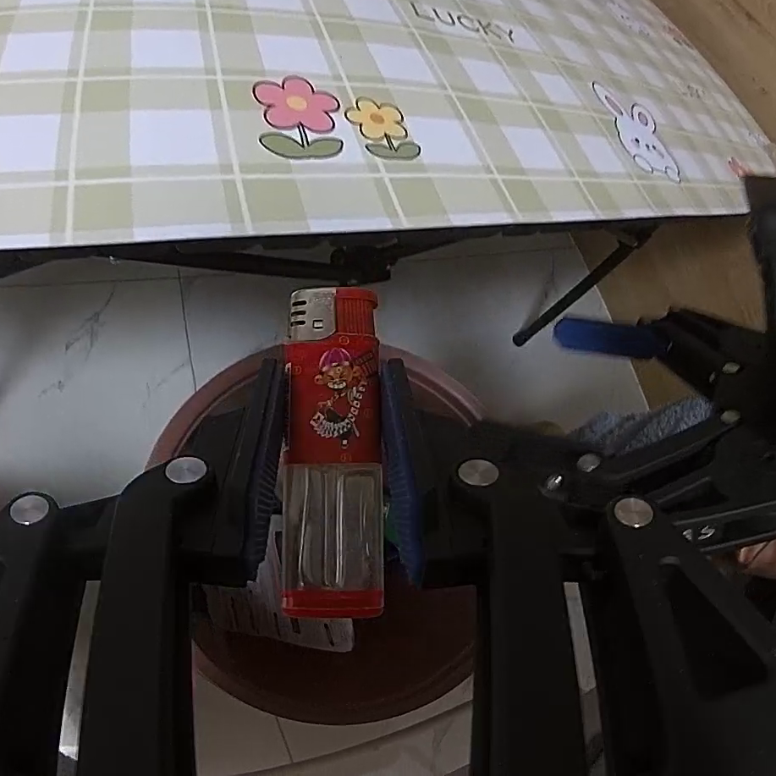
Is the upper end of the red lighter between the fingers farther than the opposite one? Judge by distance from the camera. yes
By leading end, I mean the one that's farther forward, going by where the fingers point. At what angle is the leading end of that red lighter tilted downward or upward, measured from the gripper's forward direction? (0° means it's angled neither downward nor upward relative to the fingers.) up by 43 degrees
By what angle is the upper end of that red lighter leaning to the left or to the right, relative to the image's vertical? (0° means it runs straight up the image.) left by 2 degrees
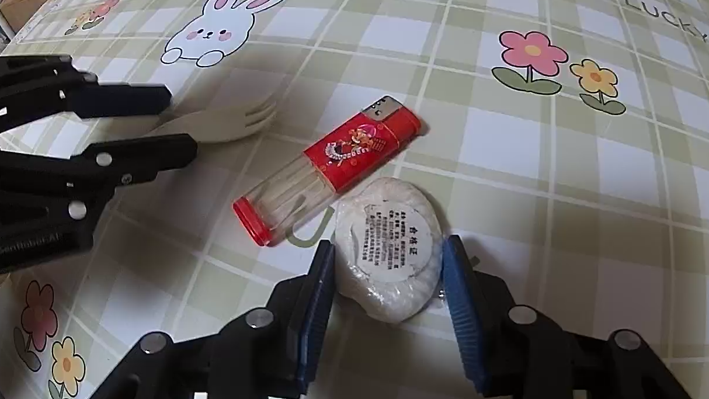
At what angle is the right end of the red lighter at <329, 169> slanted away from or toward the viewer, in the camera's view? away by 7 degrees
